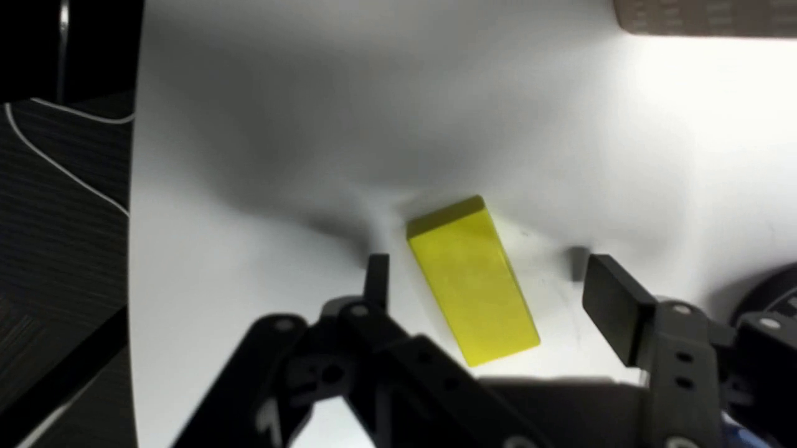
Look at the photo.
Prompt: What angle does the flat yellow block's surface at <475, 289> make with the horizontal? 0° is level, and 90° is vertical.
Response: 3 deg

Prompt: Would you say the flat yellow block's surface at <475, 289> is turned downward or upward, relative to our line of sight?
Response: down

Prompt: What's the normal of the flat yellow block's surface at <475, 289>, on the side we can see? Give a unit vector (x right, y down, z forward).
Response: x=-0.04, y=0.34, z=-0.94

